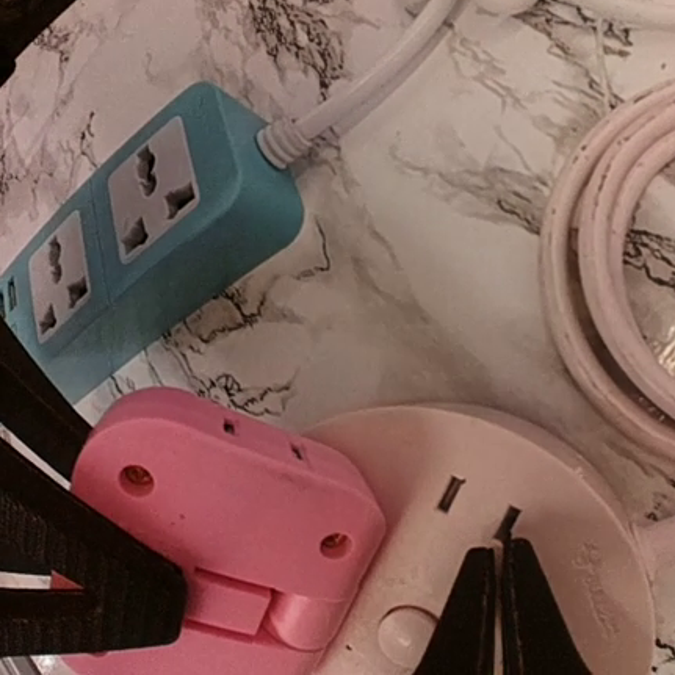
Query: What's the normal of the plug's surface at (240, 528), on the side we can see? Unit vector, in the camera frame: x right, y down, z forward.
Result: x=0.22, y=0.30, z=-0.93
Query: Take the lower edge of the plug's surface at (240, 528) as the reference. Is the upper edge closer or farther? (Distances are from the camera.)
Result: closer
